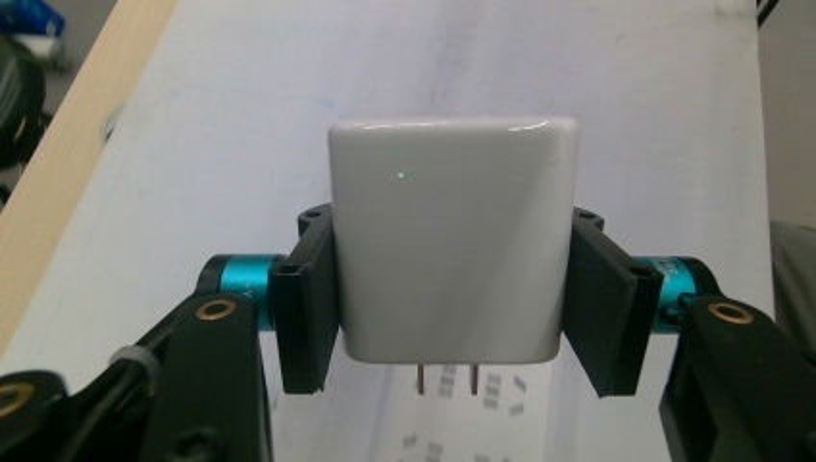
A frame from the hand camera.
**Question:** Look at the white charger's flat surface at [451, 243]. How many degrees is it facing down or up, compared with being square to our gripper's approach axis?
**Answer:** 2 deg up.

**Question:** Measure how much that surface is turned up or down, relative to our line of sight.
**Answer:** 18 deg down.

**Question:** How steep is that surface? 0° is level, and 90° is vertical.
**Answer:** 35 deg.

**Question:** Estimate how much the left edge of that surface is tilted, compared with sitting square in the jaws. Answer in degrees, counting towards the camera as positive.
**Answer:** -2

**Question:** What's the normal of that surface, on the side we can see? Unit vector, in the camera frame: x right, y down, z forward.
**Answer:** (-0.04, 0.27, -0.96)

